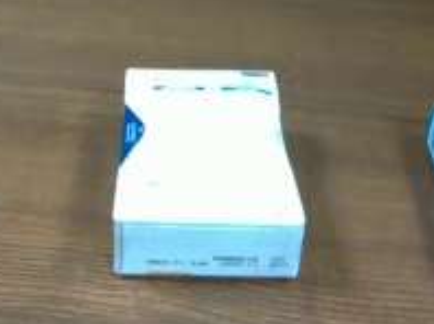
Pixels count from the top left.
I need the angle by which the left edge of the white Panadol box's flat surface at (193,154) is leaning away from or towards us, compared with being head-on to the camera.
2 degrees towards

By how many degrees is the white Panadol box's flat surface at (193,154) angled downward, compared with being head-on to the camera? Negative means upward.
-47

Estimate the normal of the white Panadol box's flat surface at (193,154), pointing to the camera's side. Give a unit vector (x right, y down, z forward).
x=0.05, y=-0.72, z=-0.69

